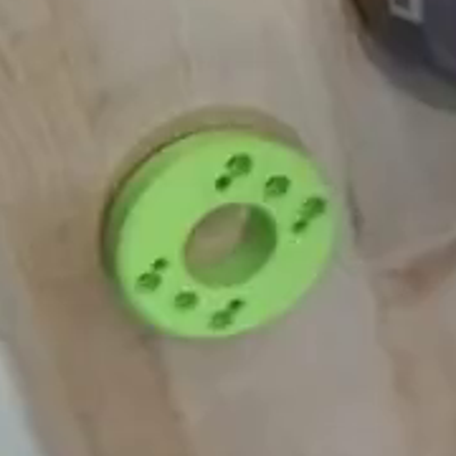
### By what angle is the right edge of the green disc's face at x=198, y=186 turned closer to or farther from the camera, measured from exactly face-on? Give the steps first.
Normal (right, down, forward): [0.46, 0.38, -0.80]
Result: Farther by 28°

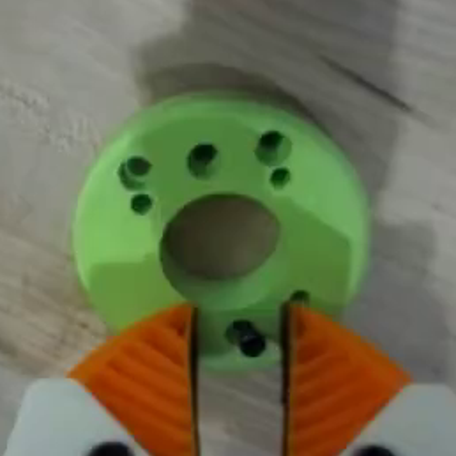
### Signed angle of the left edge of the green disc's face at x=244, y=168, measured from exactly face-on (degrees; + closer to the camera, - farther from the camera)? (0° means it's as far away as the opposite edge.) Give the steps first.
Normal (right, down, forward): [0.04, 0.38, -0.92]
Result: 4

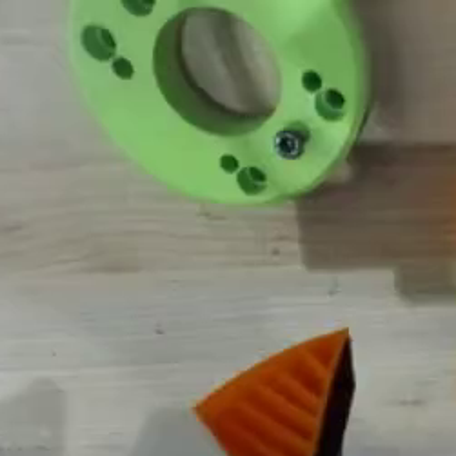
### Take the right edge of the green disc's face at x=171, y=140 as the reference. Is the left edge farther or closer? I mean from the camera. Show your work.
Normal (right, down, forward): [-0.29, 0.45, -0.85]
Result: Farther

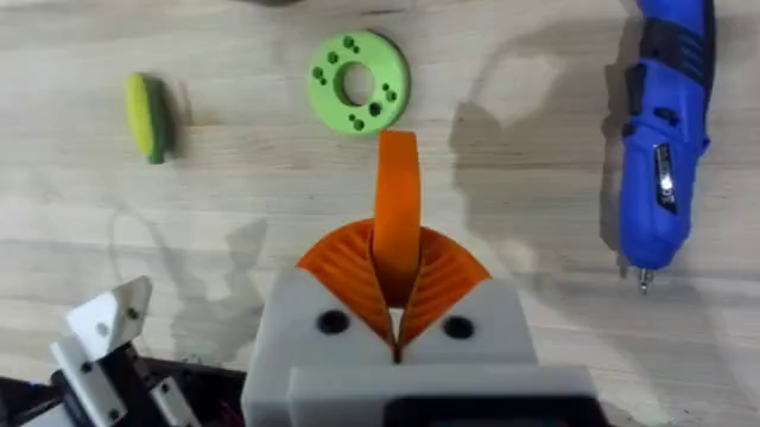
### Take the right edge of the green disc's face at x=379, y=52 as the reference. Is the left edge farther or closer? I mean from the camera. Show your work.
Normal (right, down, forward): [-0.28, 0.26, -0.92]
Result: Farther

